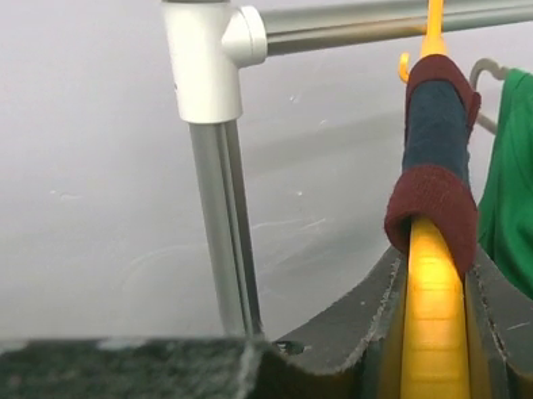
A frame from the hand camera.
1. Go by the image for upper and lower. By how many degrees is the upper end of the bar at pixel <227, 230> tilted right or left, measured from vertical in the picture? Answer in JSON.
{"direction": "left", "degrees": 8}
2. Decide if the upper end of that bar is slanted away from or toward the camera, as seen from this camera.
toward
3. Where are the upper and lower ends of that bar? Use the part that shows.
<212, 121> and <242, 338>
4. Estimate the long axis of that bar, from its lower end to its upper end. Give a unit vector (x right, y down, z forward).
(-0.08, -0.89, -0.46)
